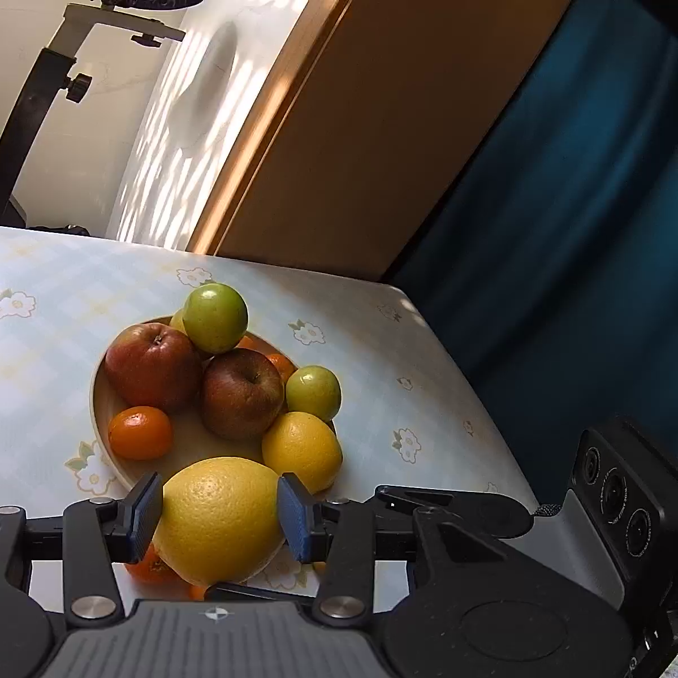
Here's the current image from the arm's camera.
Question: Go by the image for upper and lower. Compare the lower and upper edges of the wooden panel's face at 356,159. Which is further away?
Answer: the lower edge

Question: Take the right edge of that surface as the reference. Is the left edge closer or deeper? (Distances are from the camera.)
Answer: closer

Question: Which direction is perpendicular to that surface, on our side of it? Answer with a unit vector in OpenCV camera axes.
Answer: (0.42, 0.75, -0.51)

